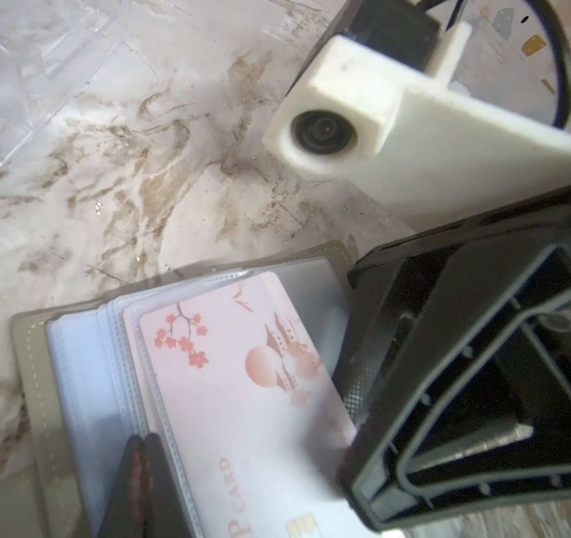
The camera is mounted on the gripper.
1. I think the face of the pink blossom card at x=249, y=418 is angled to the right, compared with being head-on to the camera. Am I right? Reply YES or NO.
YES
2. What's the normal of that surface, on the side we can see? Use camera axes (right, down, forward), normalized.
x=0.38, y=-0.36, z=-0.85
